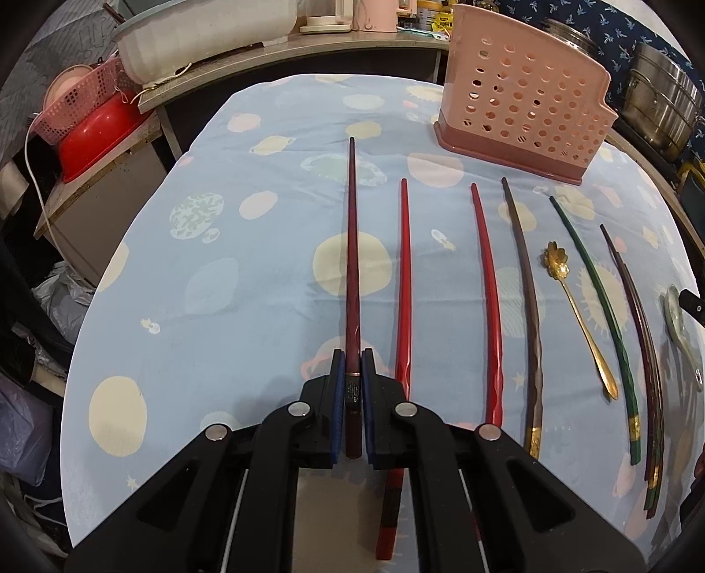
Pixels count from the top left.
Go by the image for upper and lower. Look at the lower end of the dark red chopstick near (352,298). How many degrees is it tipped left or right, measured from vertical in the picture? 0°
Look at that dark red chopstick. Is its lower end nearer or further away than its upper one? nearer
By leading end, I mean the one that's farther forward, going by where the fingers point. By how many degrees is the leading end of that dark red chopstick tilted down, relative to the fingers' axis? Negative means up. -42
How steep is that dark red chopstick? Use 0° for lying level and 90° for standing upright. 3°
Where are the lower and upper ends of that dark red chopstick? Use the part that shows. (354,458) and (351,137)
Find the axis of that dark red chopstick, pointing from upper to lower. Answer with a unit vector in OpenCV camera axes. (0.01, 0.84, -0.54)
